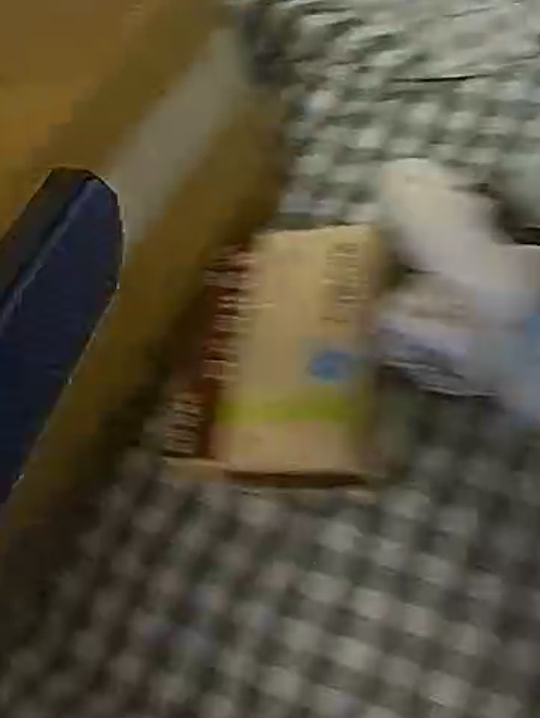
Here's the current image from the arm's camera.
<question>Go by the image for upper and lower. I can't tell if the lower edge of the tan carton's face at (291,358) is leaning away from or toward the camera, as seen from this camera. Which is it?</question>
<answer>toward</answer>
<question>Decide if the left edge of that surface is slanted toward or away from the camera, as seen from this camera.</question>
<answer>away</answer>
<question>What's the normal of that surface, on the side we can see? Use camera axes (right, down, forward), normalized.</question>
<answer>x=-0.39, y=-0.46, z=-0.80</answer>
